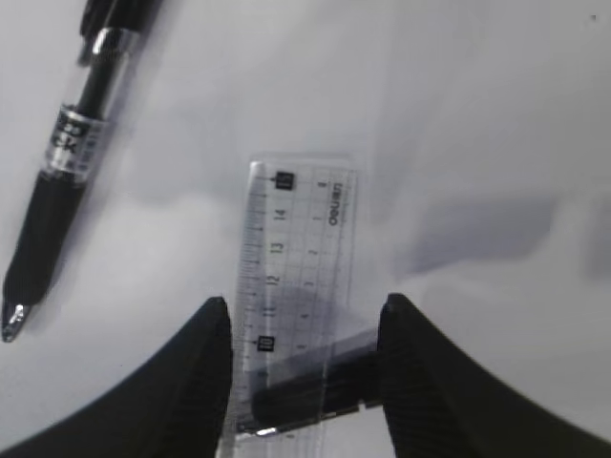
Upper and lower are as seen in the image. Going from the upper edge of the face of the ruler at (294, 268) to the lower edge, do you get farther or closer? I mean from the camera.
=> Farther.
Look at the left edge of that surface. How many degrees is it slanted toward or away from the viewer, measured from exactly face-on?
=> Toward by 2°.
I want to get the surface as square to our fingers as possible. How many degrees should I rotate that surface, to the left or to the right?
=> Turn it left by 1°.
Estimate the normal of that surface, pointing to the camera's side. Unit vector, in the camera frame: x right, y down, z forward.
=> x=0.05, y=0.32, z=-0.94
